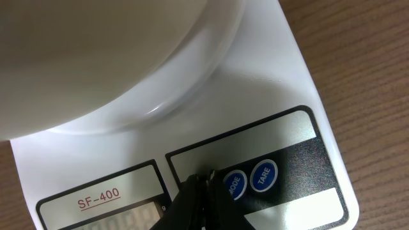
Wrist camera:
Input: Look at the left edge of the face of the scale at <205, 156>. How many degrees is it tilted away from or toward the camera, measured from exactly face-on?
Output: 6° away.
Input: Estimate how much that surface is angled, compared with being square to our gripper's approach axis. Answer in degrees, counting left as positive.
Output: 6
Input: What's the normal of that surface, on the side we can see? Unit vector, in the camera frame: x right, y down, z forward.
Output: [-0.11, 0.03, -0.99]
